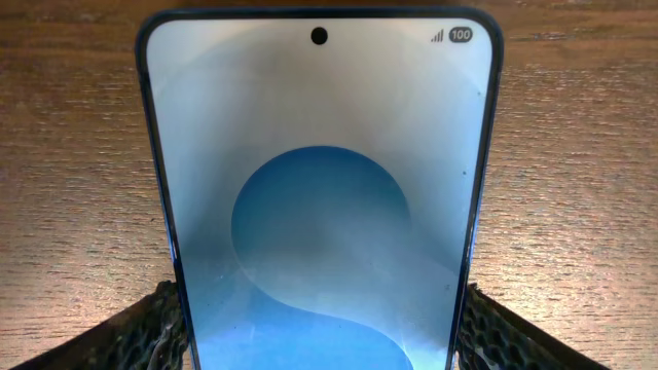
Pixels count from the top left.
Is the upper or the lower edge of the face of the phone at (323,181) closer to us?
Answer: Upper
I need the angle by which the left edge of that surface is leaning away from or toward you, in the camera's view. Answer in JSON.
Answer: {"direction": "away", "degrees": 1}
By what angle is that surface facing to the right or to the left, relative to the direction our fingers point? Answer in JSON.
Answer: {"direction": "none", "degrees": 0}
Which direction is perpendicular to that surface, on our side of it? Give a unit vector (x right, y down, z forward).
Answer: (-0.01, 0.31, -0.95)
